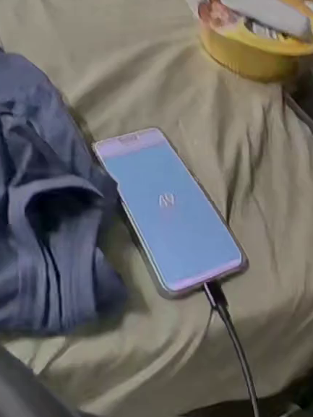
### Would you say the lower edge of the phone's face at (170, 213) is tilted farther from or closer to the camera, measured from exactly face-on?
closer to the camera

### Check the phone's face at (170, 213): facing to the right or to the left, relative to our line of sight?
to the right

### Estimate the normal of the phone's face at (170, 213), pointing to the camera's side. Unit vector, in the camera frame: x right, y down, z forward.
x=0.22, y=-0.62, z=-0.75

